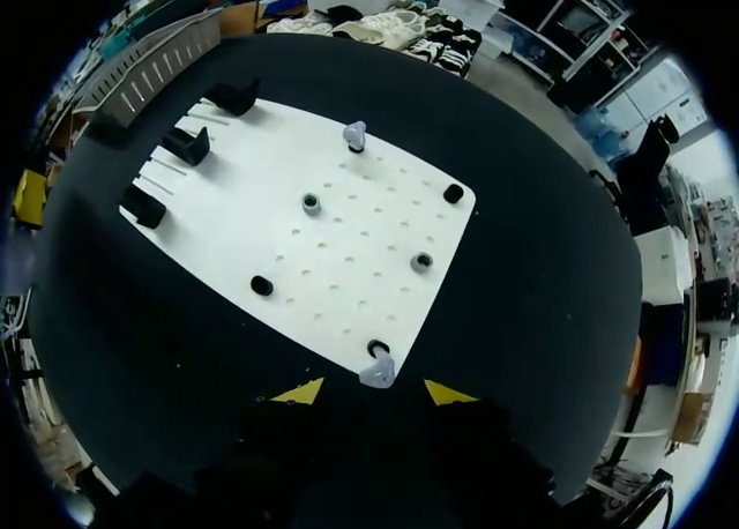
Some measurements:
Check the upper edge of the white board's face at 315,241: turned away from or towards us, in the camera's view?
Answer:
away
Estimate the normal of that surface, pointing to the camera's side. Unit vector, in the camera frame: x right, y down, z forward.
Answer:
x=0.11, y=-0.21, z=-0.97
